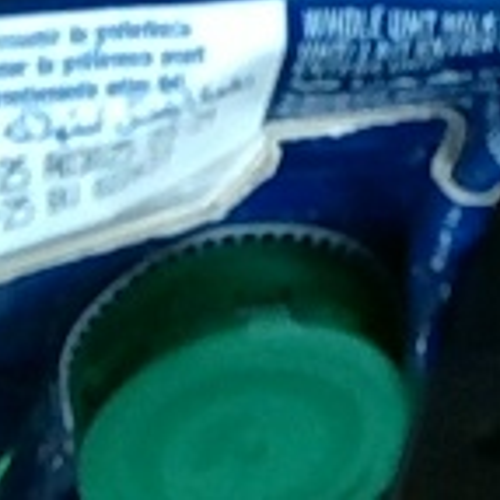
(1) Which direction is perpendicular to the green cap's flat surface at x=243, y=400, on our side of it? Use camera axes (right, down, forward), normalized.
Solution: (0.13, 0.72, -0.69)
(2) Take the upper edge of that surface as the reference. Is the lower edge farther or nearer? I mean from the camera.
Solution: farther
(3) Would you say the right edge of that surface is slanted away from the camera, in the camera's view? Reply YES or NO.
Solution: YES
